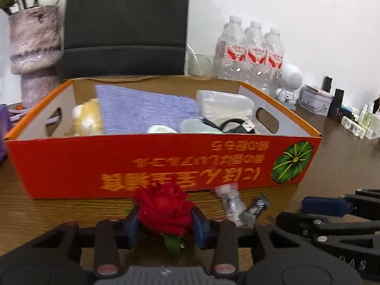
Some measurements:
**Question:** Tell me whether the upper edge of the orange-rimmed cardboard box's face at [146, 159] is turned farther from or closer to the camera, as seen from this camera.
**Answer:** Closer

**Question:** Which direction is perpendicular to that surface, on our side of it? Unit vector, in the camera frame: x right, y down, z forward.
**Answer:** x=0.23, y=0.55, z=-0.80

